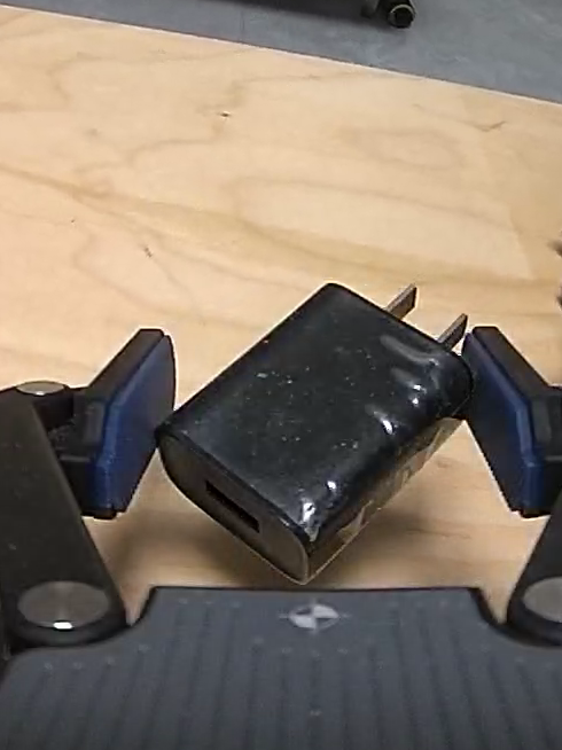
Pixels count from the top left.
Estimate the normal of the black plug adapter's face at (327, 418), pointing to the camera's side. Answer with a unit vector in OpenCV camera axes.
x=0.03, y=-0.54, z=-0.84
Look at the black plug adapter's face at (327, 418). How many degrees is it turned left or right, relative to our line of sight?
Right by 5°.
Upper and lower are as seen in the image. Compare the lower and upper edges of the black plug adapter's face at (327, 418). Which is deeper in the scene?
The upper edge.
